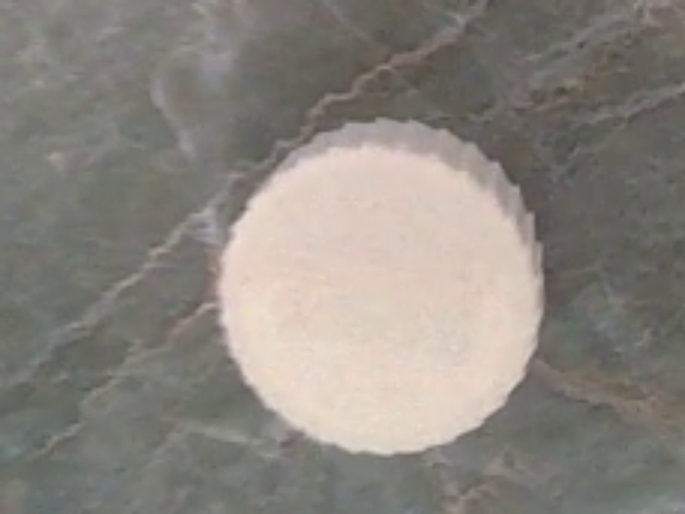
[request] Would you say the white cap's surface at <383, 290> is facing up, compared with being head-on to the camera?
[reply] nope
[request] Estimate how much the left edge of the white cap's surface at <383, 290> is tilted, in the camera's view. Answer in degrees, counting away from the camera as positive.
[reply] 10
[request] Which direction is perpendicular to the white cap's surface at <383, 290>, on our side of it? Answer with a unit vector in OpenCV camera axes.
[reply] [-0.19, 0.30, -0.94]
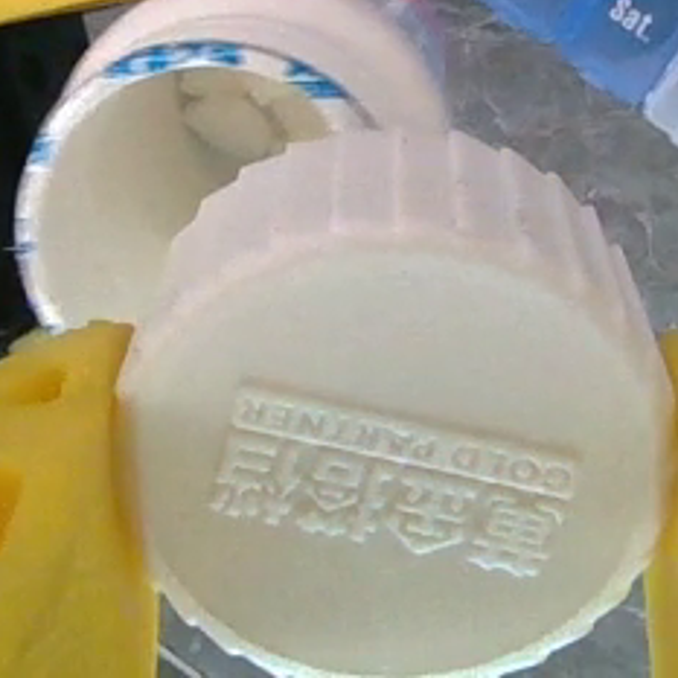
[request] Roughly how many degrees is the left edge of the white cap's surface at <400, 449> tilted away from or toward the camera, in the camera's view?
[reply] away by 2 degrees
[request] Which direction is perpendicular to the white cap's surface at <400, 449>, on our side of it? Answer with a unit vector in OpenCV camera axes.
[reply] [-0.07, 0.54, -0.84]
